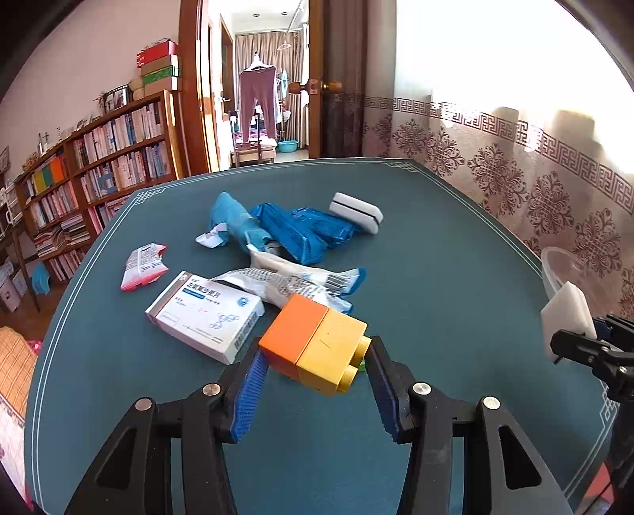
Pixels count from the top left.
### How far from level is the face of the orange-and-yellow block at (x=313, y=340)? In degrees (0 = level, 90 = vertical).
7°

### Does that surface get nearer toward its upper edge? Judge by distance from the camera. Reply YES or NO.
NO

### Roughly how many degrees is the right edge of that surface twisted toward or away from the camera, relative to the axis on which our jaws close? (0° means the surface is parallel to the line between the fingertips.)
0°

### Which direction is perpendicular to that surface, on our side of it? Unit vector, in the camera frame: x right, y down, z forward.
[0.00, -0.70, -0.71]

